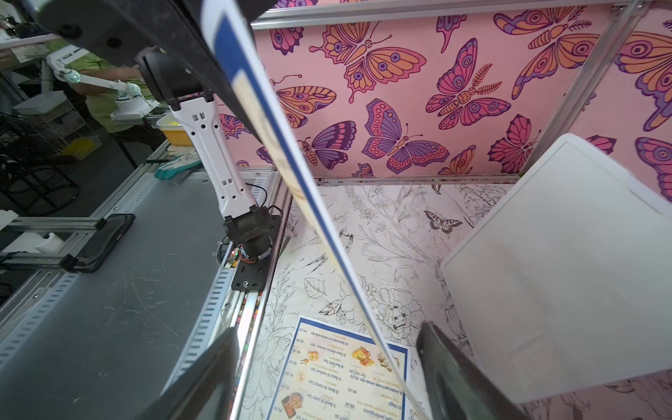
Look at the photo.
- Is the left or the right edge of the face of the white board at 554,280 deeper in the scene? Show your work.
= Normal (right, down, forward): [-0.97, -0.13, -0.19]
Result: left
